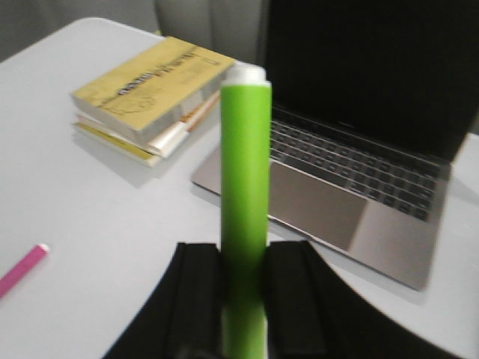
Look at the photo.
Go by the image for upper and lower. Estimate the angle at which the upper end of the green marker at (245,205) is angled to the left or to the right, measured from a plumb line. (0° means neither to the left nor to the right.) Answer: right by 2°
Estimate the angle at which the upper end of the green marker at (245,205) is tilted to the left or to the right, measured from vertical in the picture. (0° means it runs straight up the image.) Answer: 0°
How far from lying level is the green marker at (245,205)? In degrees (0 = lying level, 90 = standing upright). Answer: 53°
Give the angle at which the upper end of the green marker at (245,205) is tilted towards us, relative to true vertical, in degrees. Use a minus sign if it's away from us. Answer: -37
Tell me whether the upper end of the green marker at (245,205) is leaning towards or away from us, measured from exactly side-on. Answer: towards
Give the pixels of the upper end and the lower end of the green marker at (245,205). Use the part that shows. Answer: (246,63) and (244,358)
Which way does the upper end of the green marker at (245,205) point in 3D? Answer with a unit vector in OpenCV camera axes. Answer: x=0.00, y=-0.97, z=-0.23
